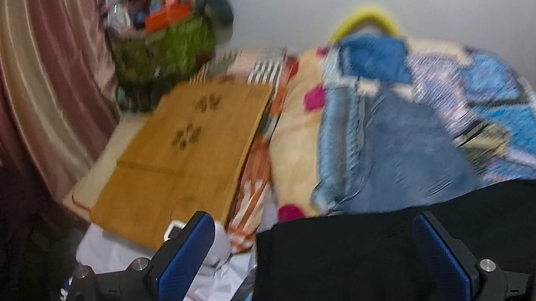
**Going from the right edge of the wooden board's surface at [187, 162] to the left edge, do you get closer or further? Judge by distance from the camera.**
Further

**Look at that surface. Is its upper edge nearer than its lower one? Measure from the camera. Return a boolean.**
False

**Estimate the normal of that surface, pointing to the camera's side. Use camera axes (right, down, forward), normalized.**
x=-0.11, y=-0.70, z=-0.71

